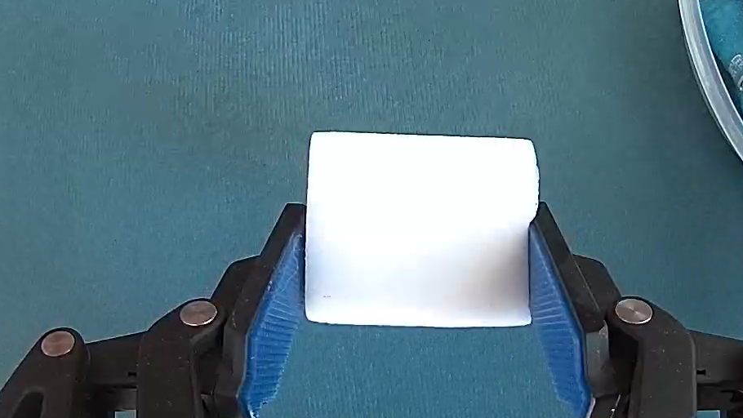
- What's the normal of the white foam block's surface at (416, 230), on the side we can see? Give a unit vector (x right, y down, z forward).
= [0.04, -0.01, -1.00]
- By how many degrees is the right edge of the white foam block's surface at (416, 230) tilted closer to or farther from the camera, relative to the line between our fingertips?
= Farther from the camera by 7 deg.
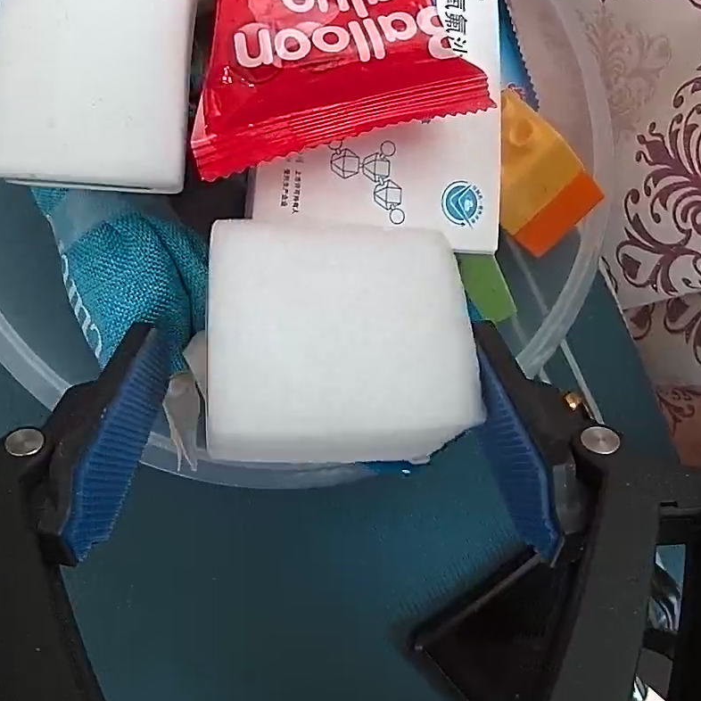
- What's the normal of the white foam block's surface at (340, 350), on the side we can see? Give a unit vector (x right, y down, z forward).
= [0.19, -0.21, -0.96]
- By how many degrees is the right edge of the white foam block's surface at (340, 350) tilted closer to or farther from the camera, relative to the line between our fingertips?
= Farther from the camera by 7 deg.
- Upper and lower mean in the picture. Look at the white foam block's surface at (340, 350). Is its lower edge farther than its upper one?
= No.
